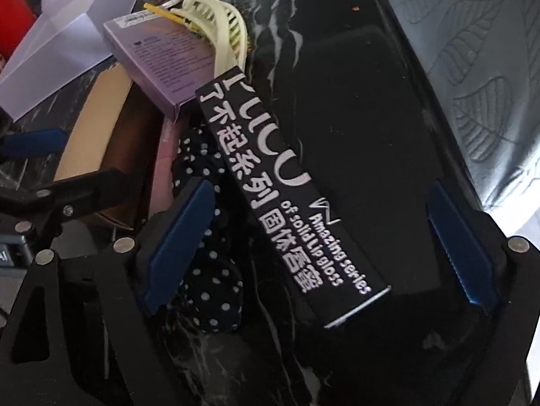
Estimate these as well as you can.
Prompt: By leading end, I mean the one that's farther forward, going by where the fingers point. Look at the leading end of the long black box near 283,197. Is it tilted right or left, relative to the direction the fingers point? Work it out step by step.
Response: Ends: upper 219,75; lower 357,313
Axis, lower to upper (right, down, forward): (-0.42, -0.81, 0.41)
Fingers: (0.14, -0.57, 0.81)
Result: Left

